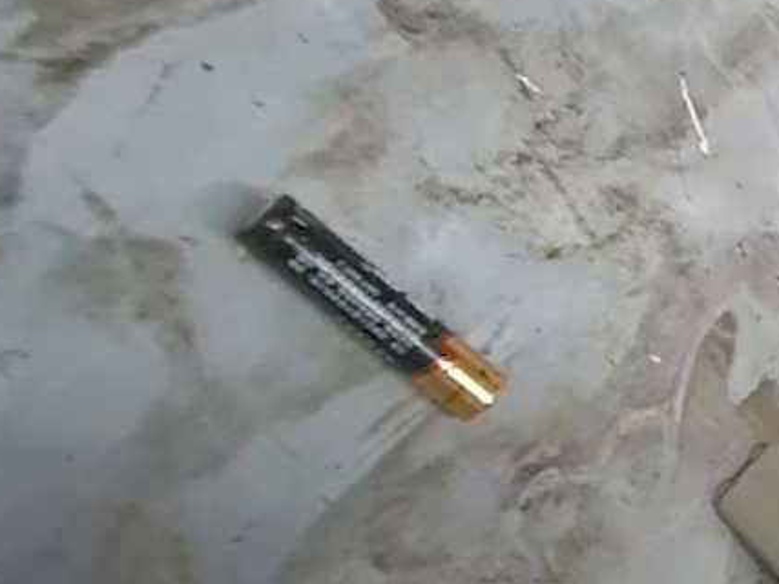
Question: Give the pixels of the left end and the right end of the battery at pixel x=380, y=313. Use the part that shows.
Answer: x=260, y=212 and x=489, y=405

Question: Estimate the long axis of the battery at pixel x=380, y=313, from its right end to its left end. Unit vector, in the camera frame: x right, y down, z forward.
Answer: [-0.72, -0.68, -0.12]

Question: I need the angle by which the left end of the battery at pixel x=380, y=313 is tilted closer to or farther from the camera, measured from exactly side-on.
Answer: Closer to the camera by 7°.

